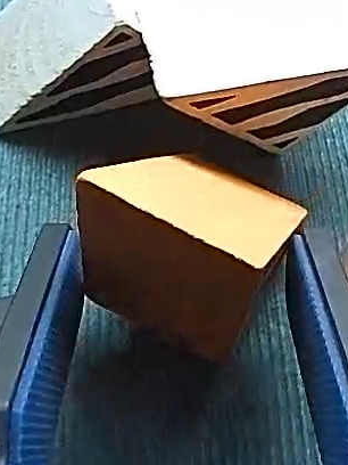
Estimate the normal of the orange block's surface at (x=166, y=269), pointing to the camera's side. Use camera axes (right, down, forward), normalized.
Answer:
[-0.47, 0.66, -0.58]
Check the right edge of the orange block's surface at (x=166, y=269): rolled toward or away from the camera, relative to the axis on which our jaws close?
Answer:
Toward.
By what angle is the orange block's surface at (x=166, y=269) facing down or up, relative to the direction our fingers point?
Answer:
Down by 20°.
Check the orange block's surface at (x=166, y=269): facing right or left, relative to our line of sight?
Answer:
Left.
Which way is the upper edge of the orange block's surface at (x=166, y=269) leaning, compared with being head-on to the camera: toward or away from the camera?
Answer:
Toward.
